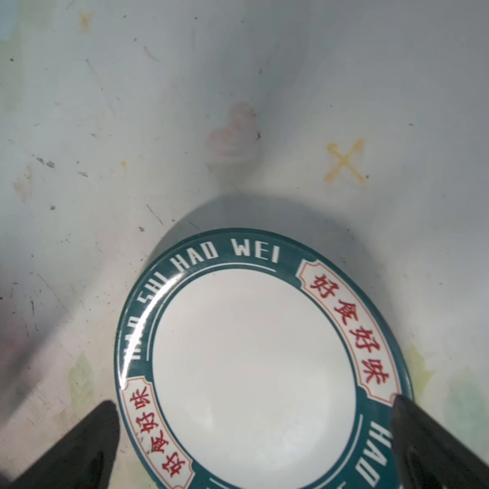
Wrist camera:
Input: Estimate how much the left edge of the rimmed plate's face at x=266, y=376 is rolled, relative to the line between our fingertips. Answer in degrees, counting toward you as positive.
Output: -19
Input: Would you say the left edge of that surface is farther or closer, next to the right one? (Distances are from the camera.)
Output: farther
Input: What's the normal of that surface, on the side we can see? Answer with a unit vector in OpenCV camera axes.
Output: x=-0.34, y=0.05, z=-0.94
